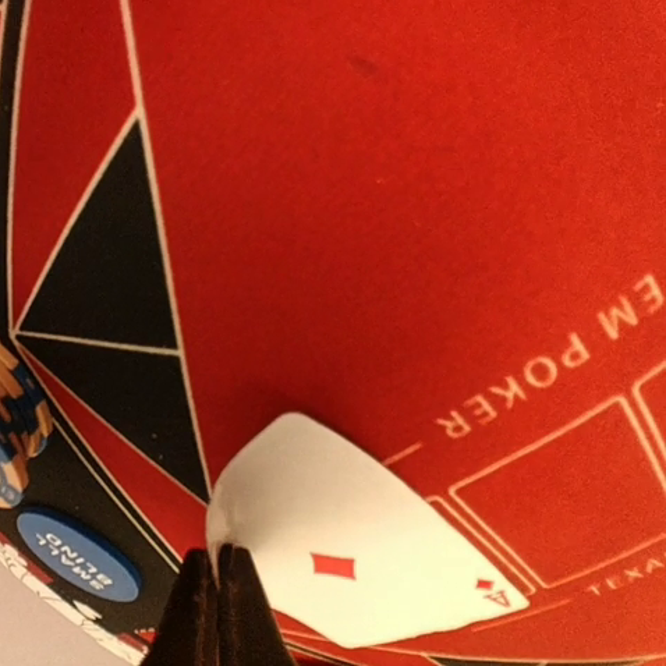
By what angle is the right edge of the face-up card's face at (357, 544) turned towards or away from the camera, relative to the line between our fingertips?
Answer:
towards by 20 degrees
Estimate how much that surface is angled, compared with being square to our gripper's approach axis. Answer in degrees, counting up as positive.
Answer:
-6
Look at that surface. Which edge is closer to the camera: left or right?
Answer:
right
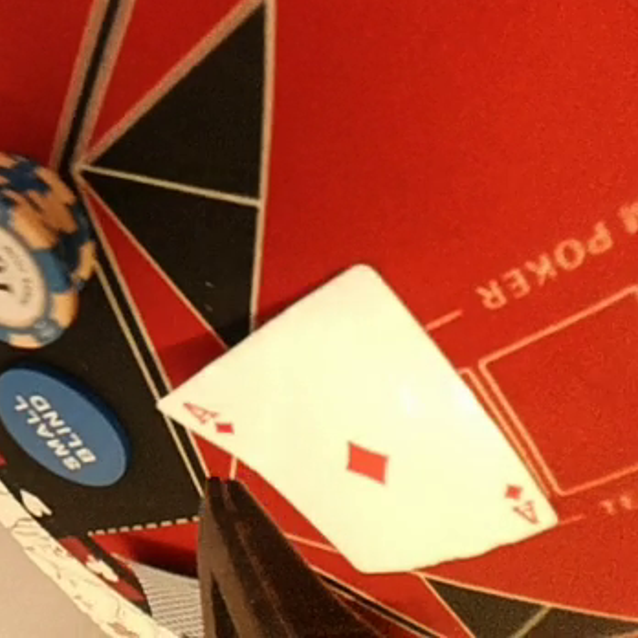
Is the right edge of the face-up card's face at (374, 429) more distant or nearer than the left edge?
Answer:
nearer
